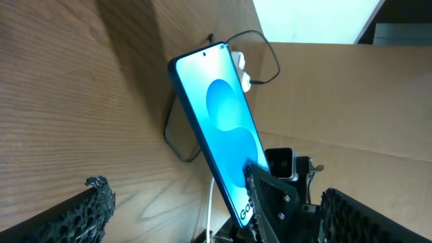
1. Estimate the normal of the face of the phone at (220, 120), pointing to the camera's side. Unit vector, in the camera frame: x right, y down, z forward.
(0.73, -0.10, -0.68)
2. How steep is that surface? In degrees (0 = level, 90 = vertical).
27 degrees
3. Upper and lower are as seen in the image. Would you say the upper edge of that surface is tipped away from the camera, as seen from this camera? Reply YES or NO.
YES
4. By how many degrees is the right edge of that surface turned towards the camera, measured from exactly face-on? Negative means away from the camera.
-48
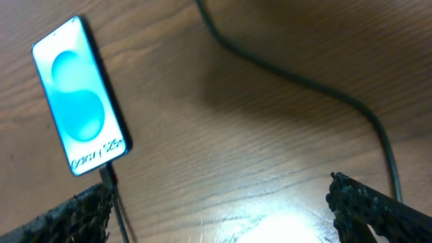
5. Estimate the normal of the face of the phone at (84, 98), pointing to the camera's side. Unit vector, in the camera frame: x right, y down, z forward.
(-0.22, -0.01, -0.97)
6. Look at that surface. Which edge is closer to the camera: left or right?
right
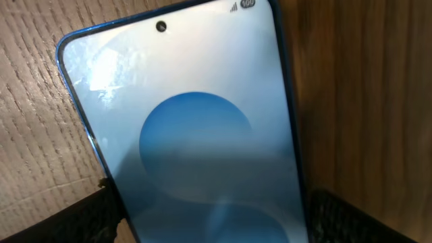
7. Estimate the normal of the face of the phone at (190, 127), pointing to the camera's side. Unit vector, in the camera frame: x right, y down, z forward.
(0.01, 0.29, -0.96)
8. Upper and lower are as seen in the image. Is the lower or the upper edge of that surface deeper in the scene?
lower
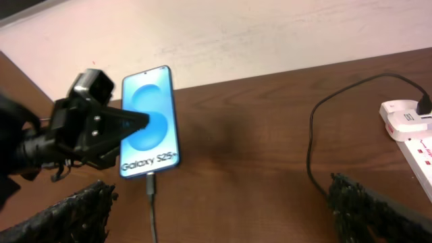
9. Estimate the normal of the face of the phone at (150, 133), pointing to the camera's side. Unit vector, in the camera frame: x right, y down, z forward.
(-0.17, -0.44, -0.88)
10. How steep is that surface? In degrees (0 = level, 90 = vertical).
21 degrees
